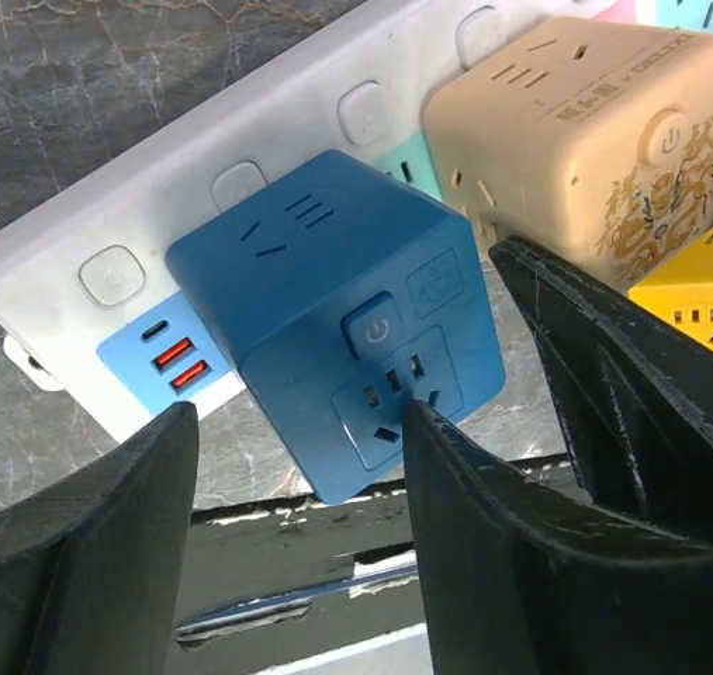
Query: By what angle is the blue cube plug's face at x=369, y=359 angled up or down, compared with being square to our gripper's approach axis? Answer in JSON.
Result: {"direction": "up", "degrees": 23}
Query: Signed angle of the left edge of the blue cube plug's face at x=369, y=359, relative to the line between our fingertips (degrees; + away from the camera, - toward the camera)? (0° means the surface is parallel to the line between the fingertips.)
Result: -23
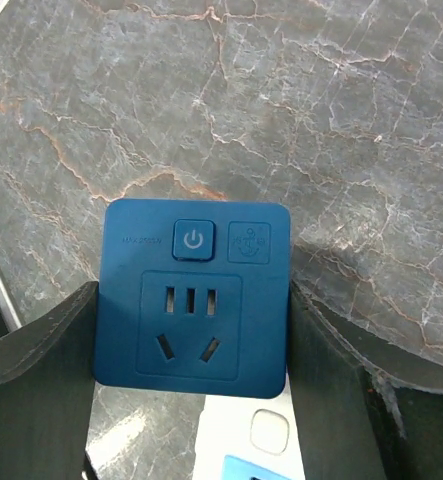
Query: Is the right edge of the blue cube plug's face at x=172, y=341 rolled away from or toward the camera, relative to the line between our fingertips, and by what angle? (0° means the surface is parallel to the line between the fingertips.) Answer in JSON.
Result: {"direction": "toward", "degrees": 6}
